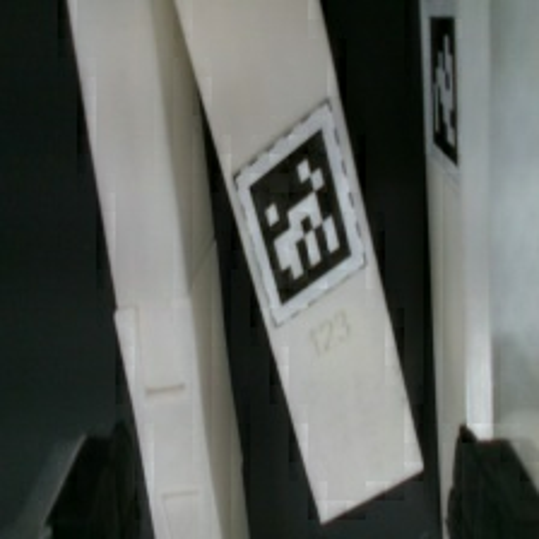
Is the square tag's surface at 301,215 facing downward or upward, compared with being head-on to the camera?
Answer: Downward
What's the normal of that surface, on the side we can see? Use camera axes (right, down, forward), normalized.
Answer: (-0.10, 0.33, -0.94)
